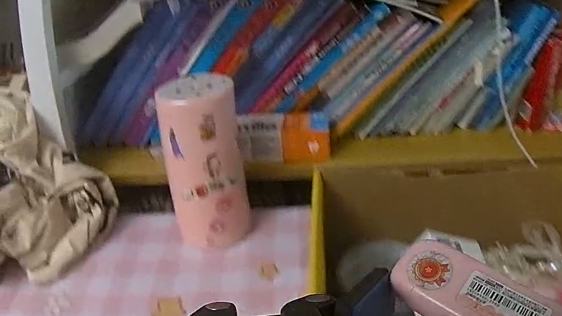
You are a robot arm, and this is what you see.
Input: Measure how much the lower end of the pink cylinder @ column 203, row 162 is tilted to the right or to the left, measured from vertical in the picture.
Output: 9 degrees right.
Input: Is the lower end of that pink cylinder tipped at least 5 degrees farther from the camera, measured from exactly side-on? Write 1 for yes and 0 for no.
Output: 1
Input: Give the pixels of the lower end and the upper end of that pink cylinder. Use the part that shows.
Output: column 220, row 248 and column 193, row 75
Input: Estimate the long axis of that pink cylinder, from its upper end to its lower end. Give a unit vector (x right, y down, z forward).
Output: x=0.07, y=0.90, z=0.44
